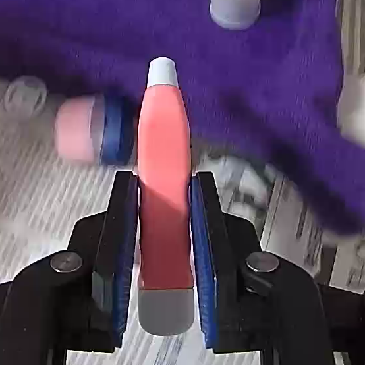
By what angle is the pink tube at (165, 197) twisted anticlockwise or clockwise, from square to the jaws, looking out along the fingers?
anticlockwise by 2 degrees

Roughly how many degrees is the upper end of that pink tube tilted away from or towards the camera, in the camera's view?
away by 11 degrees

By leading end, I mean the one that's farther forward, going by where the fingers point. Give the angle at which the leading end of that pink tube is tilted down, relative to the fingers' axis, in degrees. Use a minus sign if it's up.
-49

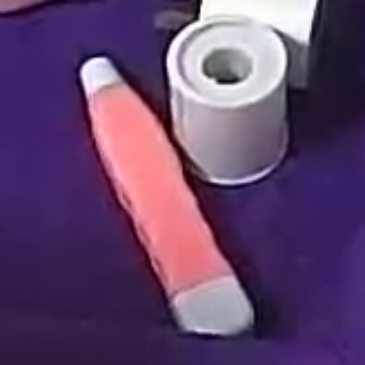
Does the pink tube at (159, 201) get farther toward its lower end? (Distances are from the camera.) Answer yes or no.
no

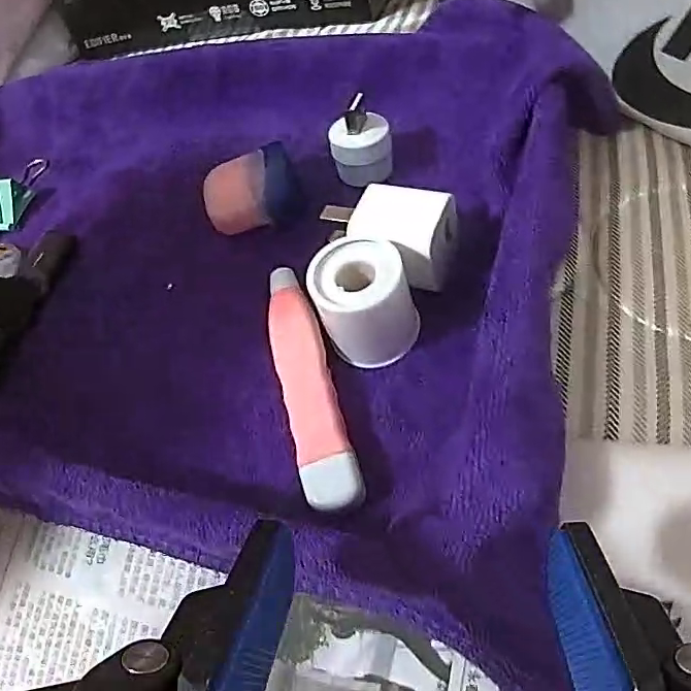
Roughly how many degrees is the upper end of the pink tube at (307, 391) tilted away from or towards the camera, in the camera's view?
away by 34 degrees

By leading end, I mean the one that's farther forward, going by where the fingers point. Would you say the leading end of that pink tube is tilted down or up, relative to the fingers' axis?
up

